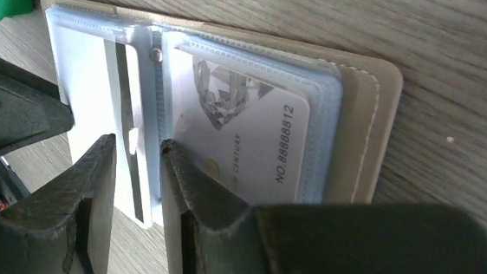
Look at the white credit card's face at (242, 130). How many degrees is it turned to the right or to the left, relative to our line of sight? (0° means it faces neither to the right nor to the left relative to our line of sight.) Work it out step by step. Normal (right, down, forward): [-0.60, 0.38, -0.71]
Result: Left by 40°.
